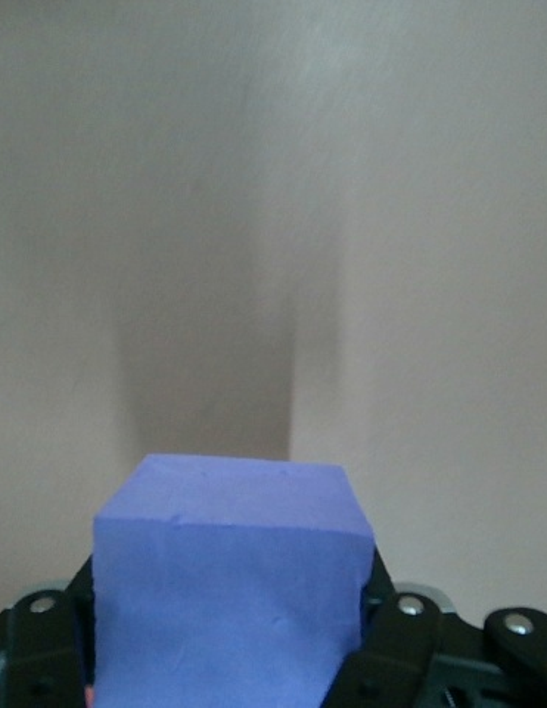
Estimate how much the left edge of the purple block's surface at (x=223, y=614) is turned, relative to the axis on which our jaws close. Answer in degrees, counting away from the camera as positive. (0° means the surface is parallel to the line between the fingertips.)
-4
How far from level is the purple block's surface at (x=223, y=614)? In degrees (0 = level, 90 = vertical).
2 deg
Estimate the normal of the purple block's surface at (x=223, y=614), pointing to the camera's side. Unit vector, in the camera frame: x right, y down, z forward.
(0.07, 0.07, -1.00)
